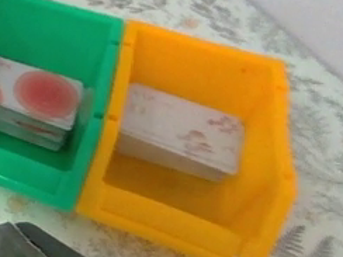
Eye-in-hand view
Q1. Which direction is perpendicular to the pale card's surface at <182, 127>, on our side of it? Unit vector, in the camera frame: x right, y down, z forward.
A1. x=0.34, y=-0.60, z=-0.73

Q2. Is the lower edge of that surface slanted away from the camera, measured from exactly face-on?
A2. no

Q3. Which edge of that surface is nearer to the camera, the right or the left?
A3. left

